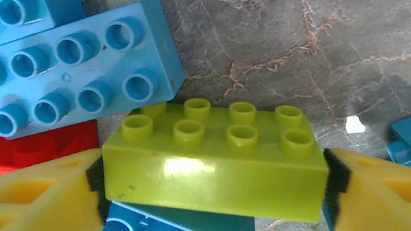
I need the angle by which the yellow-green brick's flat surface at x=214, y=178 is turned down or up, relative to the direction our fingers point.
up by 14 deg
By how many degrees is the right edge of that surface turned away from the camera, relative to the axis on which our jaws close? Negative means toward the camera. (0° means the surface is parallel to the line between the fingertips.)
-5
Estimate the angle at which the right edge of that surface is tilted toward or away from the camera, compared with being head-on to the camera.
toward the camera by 6 deg
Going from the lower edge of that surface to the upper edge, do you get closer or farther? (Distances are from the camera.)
closer
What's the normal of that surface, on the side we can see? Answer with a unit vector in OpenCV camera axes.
[-0.12, 0.40, -0.91]
